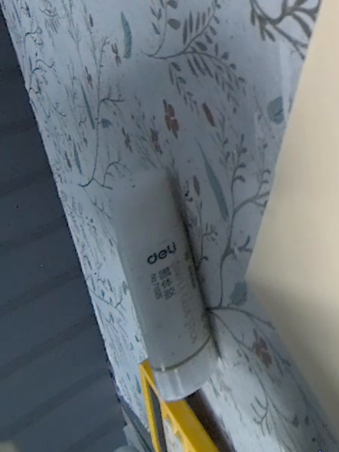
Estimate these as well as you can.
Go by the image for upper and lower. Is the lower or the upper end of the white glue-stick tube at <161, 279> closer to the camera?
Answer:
the upper end
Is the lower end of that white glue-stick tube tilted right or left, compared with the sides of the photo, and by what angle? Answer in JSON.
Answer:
{"direction": "right", "degrees": 13}
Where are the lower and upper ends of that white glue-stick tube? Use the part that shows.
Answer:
<188, 395> and <136, 173>
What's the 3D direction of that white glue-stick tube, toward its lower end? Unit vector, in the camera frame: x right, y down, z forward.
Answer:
x=0.29, y=0.90, z=0.34
